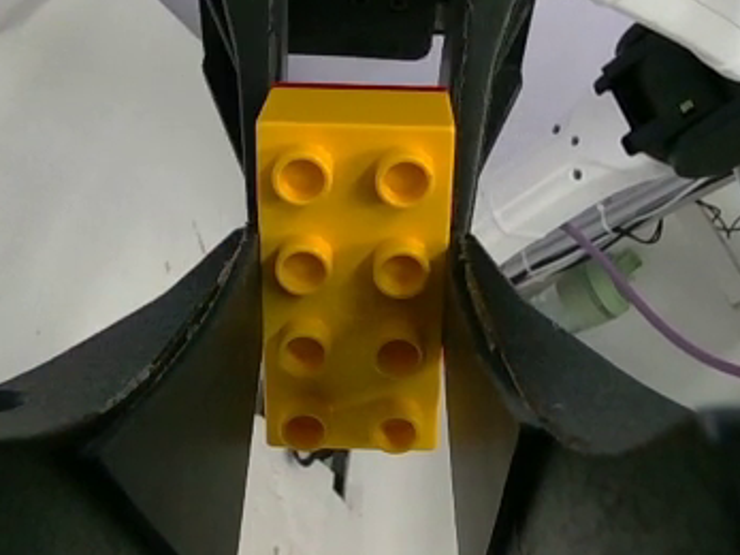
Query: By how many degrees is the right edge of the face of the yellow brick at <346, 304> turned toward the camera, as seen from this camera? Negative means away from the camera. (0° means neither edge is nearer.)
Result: 4
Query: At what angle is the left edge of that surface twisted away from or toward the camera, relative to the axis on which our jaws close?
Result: 0°
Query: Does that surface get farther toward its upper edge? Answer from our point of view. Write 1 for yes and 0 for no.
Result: 0
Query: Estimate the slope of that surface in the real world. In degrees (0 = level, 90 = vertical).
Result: 79°
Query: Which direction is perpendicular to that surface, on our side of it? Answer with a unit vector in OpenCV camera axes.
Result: (-0.03, 0.48, -0.88)
